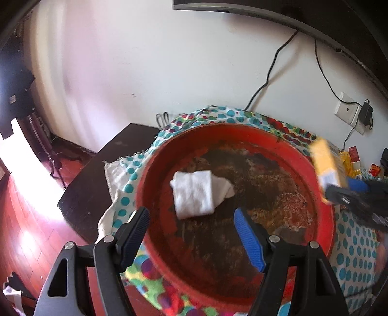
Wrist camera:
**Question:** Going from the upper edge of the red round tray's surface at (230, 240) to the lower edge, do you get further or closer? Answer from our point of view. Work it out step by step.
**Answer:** Normal (right, down, forward): [0.05, -0.72, -0.69]
Result: closer

